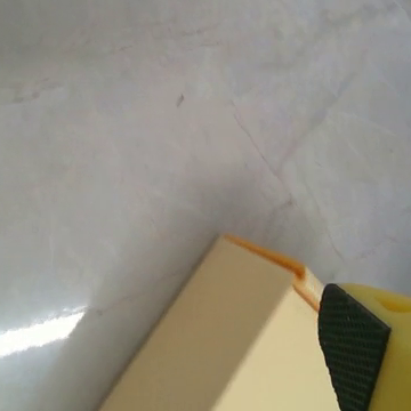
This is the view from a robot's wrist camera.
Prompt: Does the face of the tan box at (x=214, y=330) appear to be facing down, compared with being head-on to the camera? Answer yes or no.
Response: No.

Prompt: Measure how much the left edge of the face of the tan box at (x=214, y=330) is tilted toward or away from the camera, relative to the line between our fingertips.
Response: Away from the camera by 39°.

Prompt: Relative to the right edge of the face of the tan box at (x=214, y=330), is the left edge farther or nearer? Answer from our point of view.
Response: Farther.

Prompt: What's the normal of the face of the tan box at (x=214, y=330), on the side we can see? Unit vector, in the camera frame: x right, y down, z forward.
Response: (-0.56, -0.55, -0.61)

